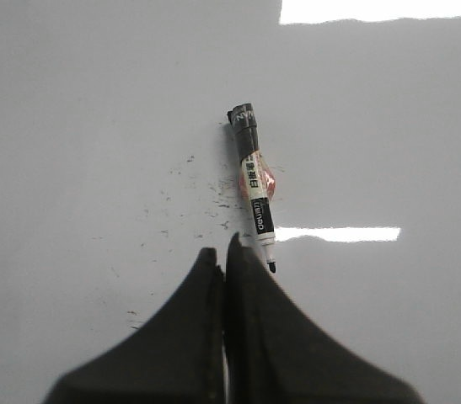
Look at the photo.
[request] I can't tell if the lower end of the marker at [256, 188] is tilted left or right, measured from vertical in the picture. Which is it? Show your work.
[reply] Ends: lower [272, 272]; upper [241, 104]
Result: Right
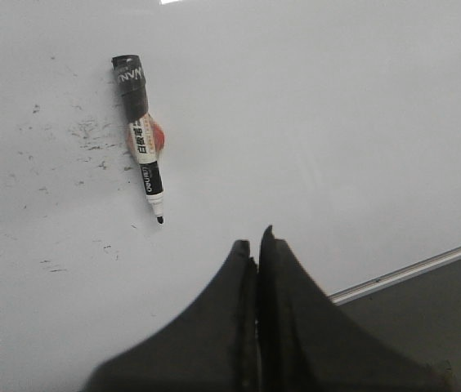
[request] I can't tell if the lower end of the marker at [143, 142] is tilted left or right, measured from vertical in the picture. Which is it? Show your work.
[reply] Ends: lower [161, 223]; upper [124, 55]
Result: Right
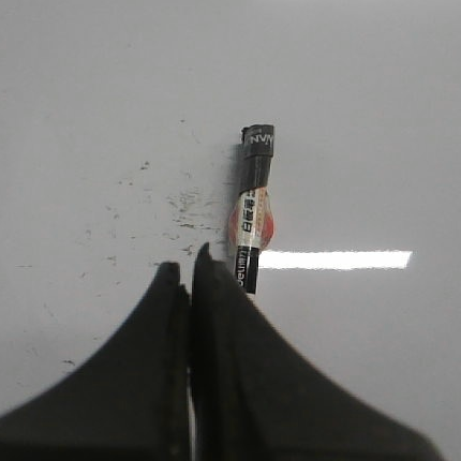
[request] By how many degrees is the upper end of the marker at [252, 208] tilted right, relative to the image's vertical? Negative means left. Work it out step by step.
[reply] Ends: upper [261, 124]; lower [243, 292]
Result: 6
